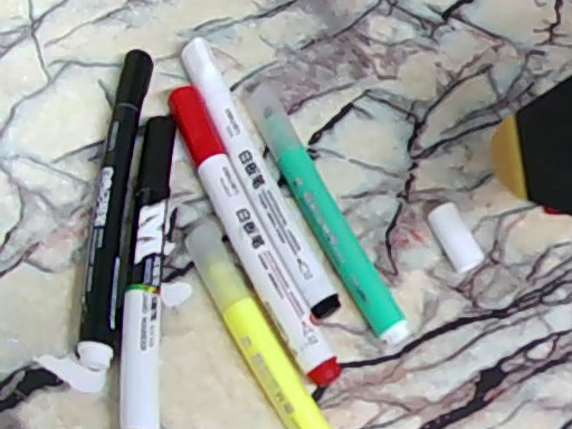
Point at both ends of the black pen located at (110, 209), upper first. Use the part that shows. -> (140, 50) and (97, 370)
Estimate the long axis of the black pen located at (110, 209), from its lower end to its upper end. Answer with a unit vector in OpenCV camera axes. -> (0.02, -0.88, 0.47)
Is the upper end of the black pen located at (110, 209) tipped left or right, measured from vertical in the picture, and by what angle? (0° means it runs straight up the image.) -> 8 degrees right
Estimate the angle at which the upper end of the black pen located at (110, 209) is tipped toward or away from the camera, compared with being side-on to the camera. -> 28 degrees away
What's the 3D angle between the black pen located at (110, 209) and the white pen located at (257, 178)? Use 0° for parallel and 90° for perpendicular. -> 31 degrees
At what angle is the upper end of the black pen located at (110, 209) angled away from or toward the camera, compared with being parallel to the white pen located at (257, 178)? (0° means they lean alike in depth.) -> 2 degrees away
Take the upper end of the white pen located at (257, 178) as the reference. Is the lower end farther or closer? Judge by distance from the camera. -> Closer
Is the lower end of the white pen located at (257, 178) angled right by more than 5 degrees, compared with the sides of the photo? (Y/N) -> Y
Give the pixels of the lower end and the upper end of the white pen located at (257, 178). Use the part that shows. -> (333, 312) and (191, 40)
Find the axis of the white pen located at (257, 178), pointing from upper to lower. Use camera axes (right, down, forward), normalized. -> (0.48, 0.82, -0.31)
